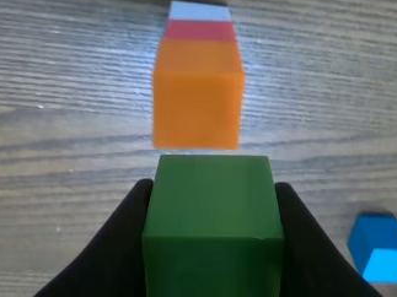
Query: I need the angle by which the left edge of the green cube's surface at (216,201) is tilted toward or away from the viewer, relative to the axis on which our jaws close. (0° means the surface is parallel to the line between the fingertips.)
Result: 0°
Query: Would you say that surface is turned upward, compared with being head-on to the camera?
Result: Yes
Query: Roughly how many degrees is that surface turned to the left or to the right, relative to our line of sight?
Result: 2° to the right
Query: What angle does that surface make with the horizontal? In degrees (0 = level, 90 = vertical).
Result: 84°
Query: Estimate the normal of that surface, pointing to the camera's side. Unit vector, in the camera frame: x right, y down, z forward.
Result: (0.00, -0.76, -0.65)
